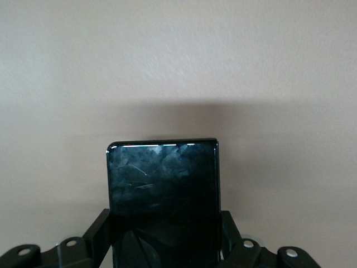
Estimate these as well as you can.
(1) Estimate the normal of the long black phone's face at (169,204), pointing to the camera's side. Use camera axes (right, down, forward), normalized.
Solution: x=-0.03, y=0.03, z=-1.00
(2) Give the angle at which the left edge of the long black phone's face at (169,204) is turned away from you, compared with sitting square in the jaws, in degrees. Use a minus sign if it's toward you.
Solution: 1
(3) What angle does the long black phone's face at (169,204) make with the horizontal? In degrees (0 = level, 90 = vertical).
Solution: 11 degrees
